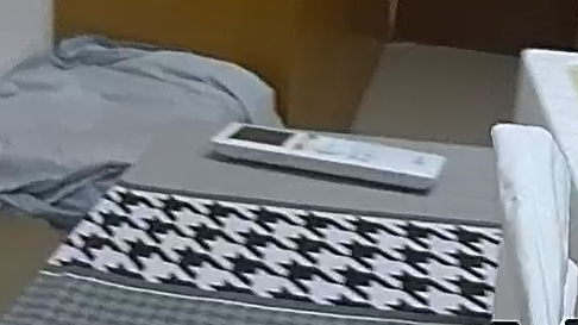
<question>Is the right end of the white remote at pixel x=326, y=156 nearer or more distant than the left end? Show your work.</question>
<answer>Ends: right x=443, y=175; left x=210, y=136
Axis, left to right (right, down, forward): x=0.95, y=0.16, z=-0.26
Result: Nearer.</answer>
